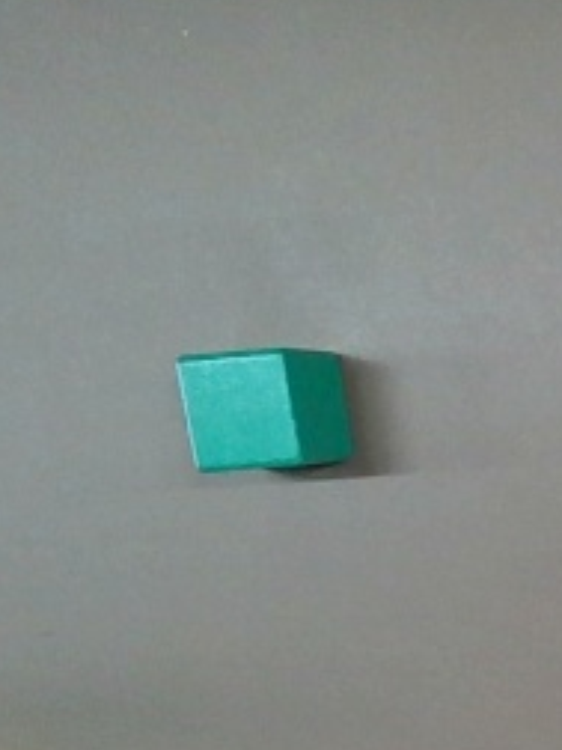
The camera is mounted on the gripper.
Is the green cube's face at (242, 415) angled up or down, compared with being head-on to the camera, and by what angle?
6 degrees down
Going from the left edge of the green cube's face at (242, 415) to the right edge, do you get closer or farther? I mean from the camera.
closer
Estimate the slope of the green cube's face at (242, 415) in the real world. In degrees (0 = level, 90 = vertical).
3 degrees
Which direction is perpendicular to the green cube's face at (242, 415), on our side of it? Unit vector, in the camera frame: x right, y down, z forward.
(-0.47, 0.06, -0.88)
